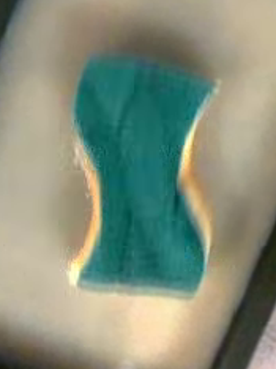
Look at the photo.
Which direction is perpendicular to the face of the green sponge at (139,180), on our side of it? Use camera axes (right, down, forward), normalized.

[-0.02, 0.12, -0.99]

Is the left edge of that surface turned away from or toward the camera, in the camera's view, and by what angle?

1° away

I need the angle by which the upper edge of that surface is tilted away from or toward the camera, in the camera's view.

6° toward

